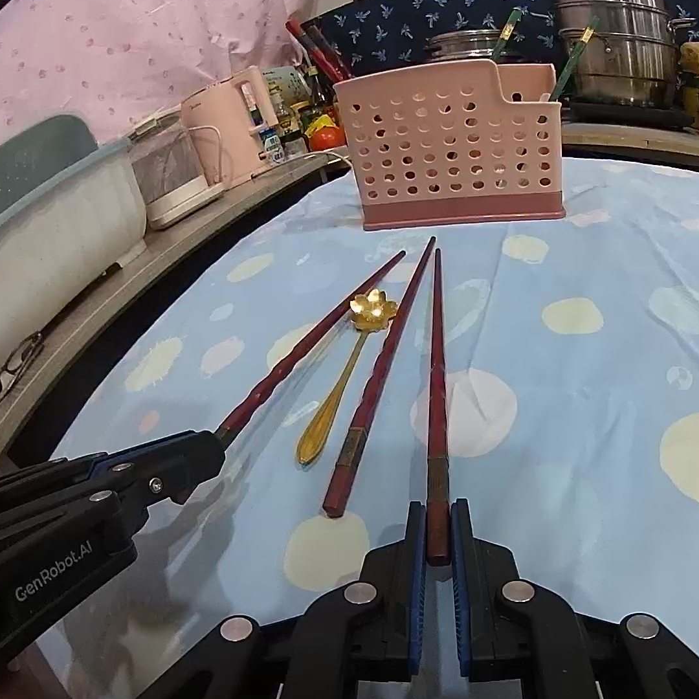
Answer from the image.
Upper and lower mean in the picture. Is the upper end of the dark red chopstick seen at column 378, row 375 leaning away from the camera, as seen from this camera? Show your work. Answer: Ends: upper column 434, row 237; lower column 329, row 517
Axis, lower to upper (right, down, forward): x=0.30, y=-0.63, z=0.72
Result: Yes
